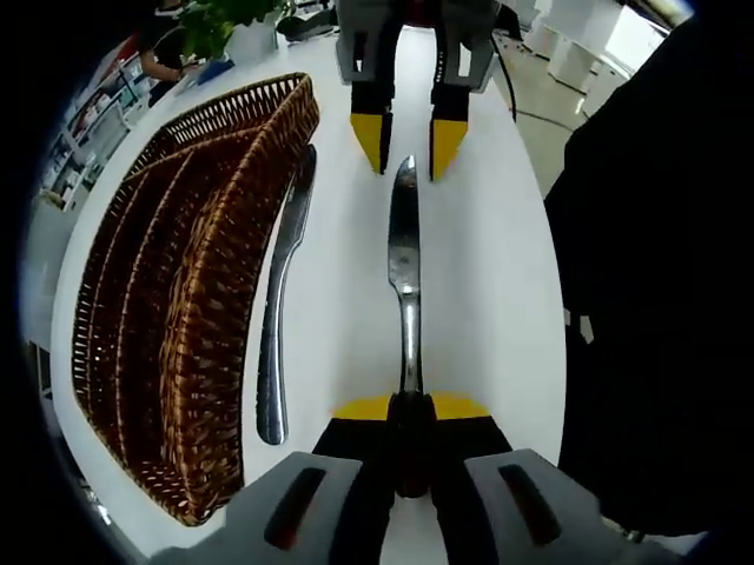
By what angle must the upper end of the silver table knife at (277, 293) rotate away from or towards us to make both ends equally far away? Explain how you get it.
Ends: upper (314, 146); lower (271, 444)
Axis, lower to upper (right, down, forward): x=0.03, y=-0.94, z=0.34
Result: Turn it towards us by 23°.
